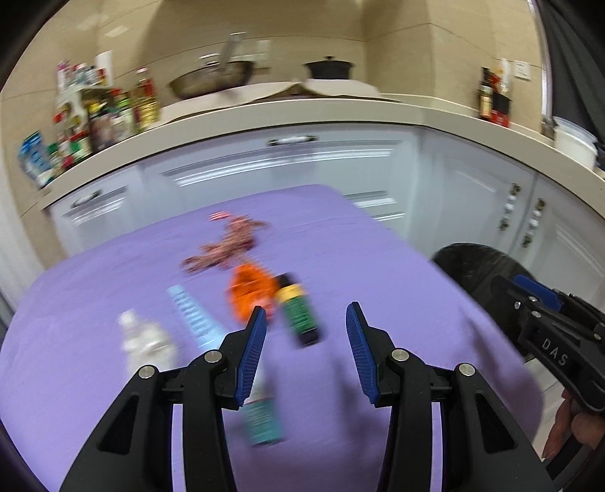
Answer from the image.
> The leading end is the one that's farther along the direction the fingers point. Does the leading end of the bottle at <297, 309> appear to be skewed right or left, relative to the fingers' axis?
left
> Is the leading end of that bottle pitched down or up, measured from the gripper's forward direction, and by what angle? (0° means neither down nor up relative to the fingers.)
24 deg up
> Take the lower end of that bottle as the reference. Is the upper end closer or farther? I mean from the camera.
farther
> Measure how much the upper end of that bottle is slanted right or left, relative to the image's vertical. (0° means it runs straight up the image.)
24 deg left
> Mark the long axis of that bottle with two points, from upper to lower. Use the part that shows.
<282, 274> and <312, 343>
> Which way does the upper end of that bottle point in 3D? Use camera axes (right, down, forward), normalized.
x=-0.34, y=-0.57, z=0.75
